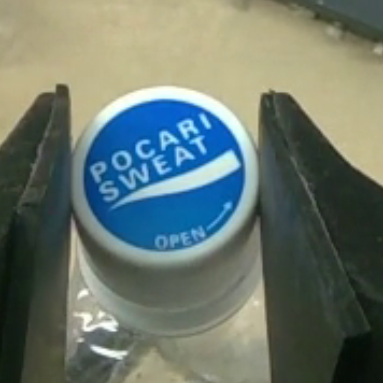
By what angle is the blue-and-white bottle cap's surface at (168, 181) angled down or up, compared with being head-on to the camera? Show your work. Normal (right, down, forward): (0.00, -0.51, -0.86)
Result: up by 32°
